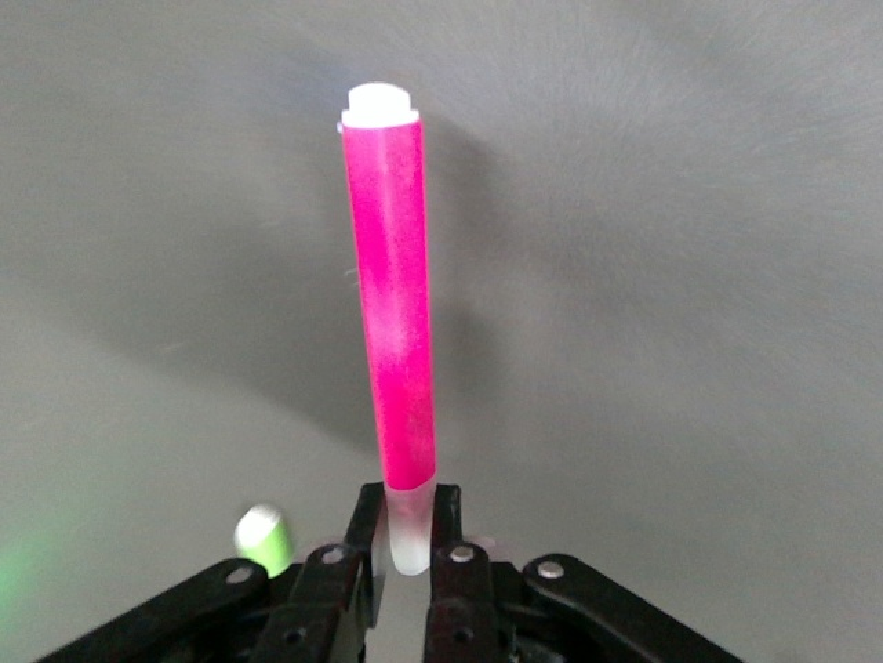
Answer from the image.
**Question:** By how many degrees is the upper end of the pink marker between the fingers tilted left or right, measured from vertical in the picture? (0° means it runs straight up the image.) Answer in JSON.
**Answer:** {"direction": "left", "degrees": 4}

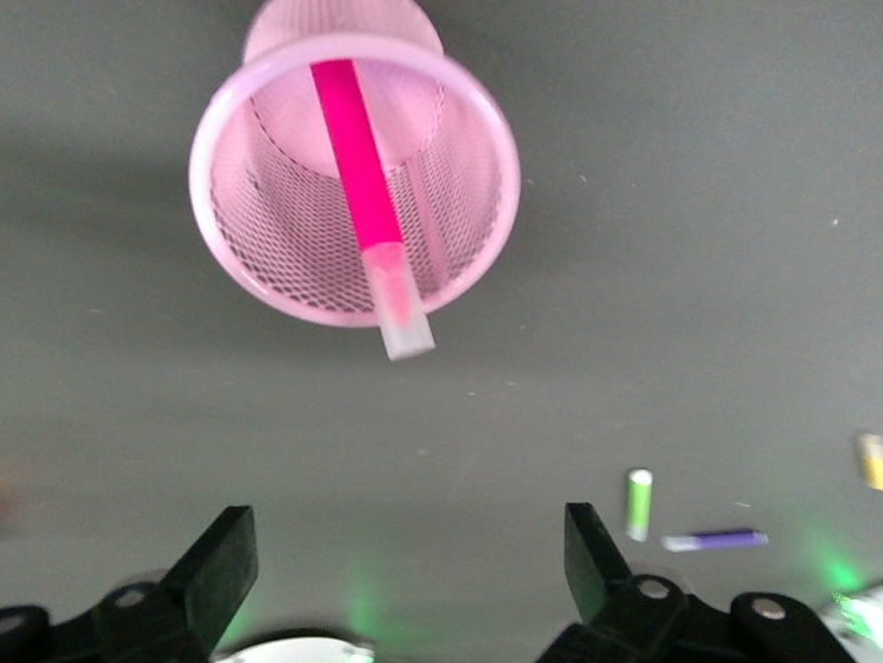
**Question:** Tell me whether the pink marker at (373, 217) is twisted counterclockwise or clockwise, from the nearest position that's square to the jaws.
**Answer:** Counterclockwise

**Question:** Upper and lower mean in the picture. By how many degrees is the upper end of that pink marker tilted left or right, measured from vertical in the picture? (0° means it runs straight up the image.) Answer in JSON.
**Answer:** {"direction": "left", "degrees": 16}

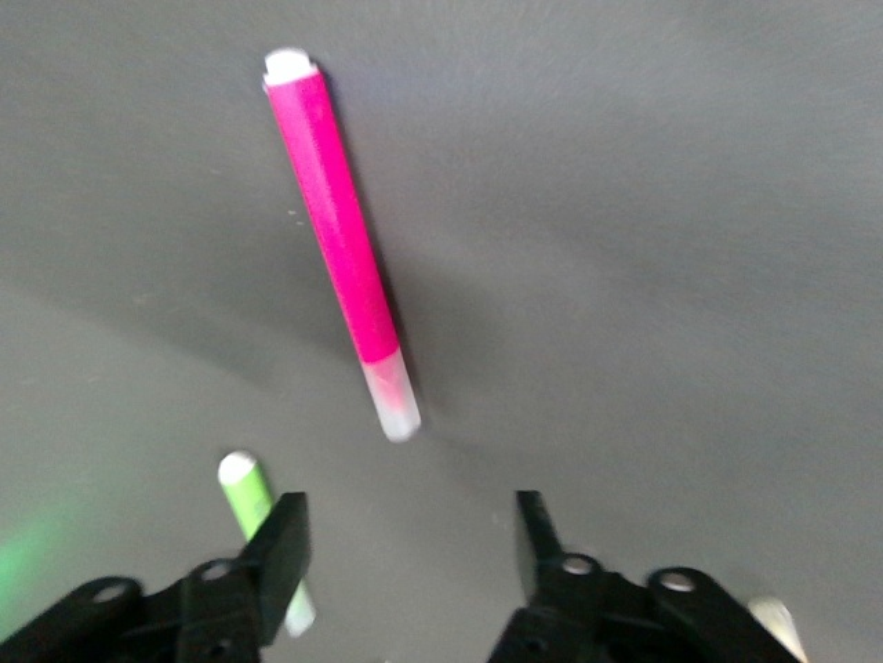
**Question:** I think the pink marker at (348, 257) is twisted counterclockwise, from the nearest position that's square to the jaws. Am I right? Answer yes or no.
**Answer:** Yes

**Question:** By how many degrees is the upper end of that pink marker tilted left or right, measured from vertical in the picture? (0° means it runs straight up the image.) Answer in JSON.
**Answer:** {"direction": "left", "degrees": 18}

